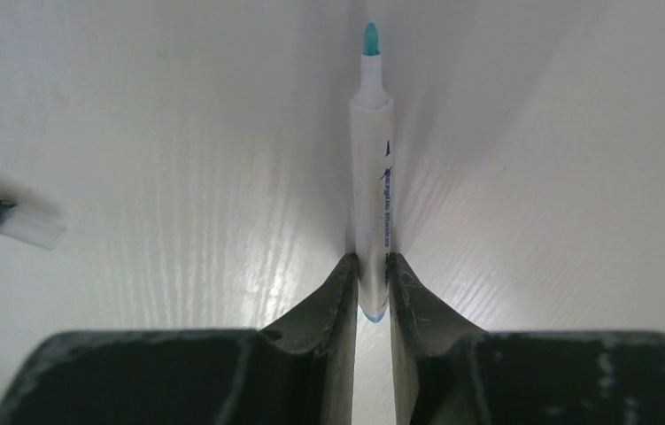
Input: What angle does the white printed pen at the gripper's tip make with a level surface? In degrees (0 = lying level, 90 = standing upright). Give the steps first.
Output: Ends: upper (370, 23); lower (372, 321)
Axis, lower to upper (right, down, forward): [-0.06, -0.81, -0.59]
Up: [0.00, 0.60, -0.80]
Result: 1 degree
